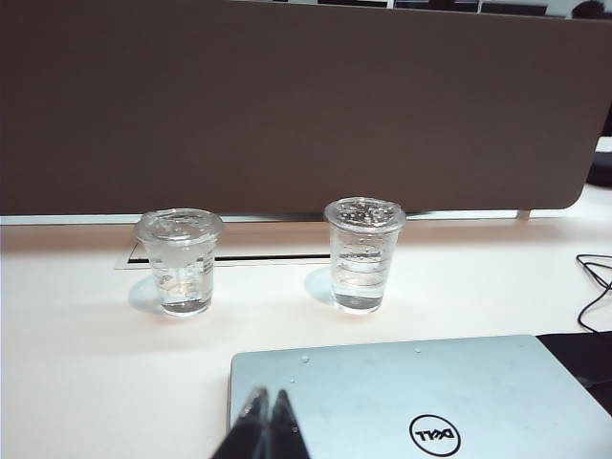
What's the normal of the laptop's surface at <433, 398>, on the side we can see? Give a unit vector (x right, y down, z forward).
(0.04, -0.91, -0.41)
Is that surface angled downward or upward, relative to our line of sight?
upward
